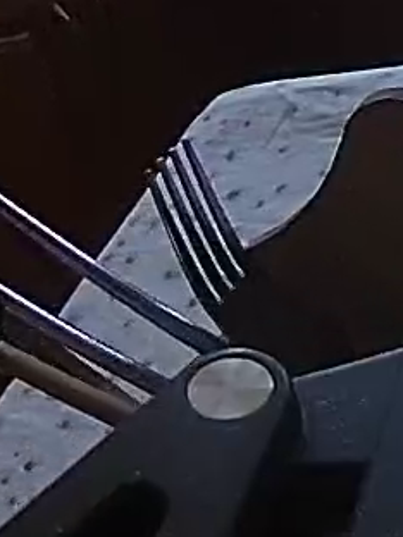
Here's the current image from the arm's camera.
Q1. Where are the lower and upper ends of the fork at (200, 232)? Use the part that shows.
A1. (231, 320) and (171, 142)

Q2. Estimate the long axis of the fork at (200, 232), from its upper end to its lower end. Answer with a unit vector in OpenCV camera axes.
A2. (0.30, 0.95, -0.09)

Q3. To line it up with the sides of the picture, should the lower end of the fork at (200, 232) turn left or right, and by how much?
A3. turn it left by 19°

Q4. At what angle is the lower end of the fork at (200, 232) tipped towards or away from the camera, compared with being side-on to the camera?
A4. towards the camera by 7°

